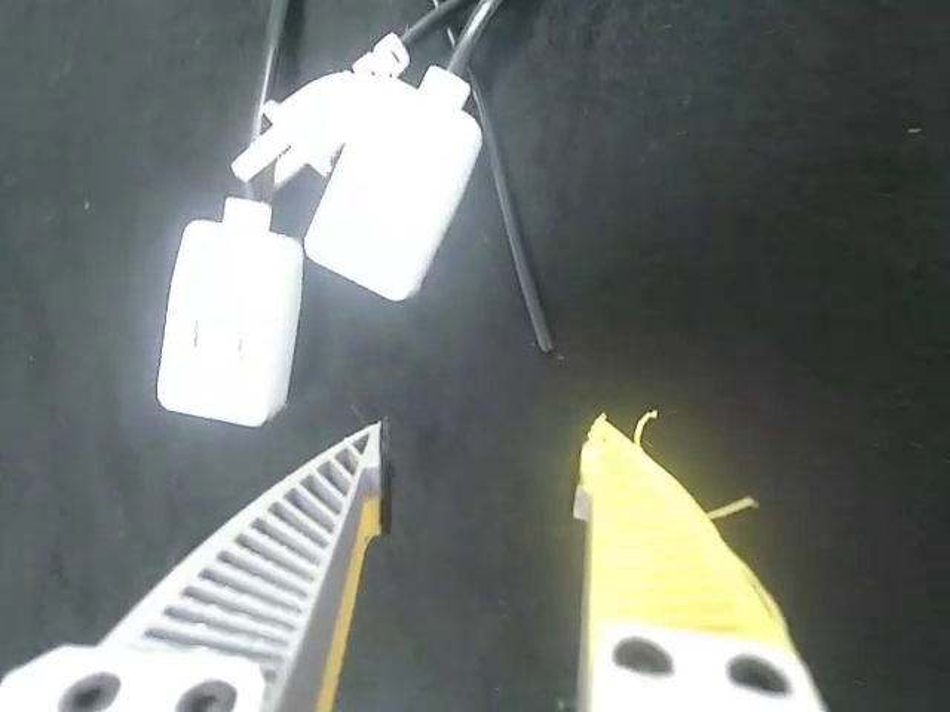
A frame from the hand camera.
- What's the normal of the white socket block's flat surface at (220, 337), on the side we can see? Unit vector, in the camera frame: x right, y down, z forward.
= x=0.03, y=0.15, z=-0.99
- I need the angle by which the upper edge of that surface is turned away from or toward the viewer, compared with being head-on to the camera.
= toward by 8 deg
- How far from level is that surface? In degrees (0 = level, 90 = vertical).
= 6 deg
